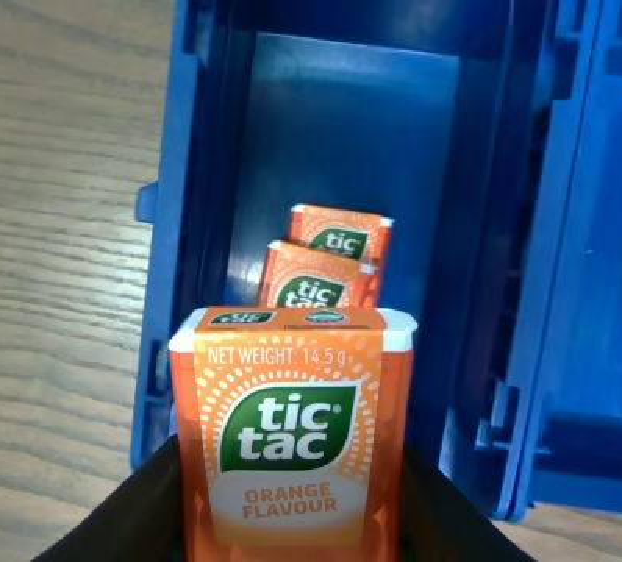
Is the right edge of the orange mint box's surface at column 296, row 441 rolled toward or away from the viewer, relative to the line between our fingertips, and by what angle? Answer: 3° away
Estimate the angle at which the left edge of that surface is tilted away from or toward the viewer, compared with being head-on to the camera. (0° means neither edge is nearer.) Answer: 0°
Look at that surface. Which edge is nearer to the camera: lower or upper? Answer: upper
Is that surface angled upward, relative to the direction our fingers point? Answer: yes
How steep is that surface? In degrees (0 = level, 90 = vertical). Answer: 3°
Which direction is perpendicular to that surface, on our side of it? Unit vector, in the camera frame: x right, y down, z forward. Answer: (0.03, 0.12, -0.99)
